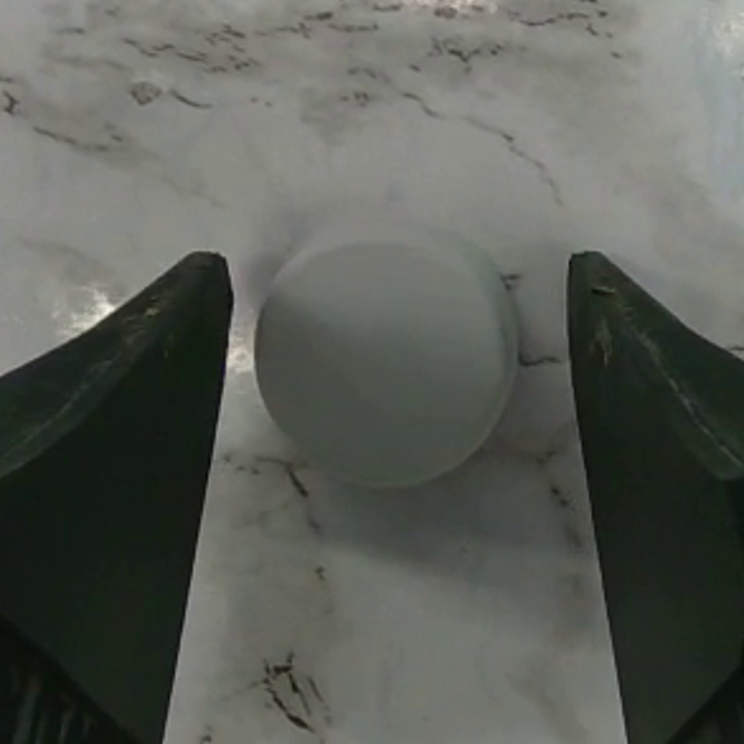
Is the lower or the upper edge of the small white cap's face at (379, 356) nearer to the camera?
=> Upper
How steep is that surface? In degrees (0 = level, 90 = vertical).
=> 4 degrees
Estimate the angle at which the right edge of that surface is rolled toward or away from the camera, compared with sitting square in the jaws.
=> Toward by 5 degrees
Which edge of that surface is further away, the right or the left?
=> Left
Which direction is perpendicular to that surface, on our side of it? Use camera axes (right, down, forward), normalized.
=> (-0.15, 0.26, -0.95)
